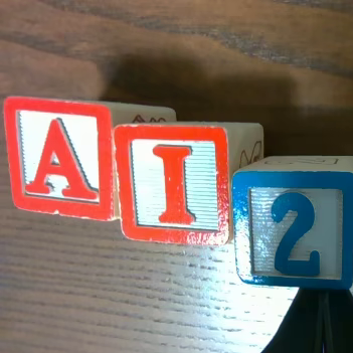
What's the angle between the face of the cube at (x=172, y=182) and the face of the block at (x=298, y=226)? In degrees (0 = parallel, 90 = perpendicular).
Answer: 1 degree
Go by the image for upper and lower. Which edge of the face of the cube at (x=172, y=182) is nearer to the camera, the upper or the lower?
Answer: The upper edge
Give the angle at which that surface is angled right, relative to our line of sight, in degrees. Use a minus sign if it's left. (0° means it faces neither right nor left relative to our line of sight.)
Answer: -32
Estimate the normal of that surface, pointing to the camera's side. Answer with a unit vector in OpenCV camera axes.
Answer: [-0.51, 0.16, -0.85]
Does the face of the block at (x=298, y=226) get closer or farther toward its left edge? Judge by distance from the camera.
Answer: Farther
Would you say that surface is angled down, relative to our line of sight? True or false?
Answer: True
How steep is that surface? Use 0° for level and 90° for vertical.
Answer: 1 degree
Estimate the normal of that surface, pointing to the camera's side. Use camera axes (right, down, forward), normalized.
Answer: [-0.50, 0.16, -0.85]
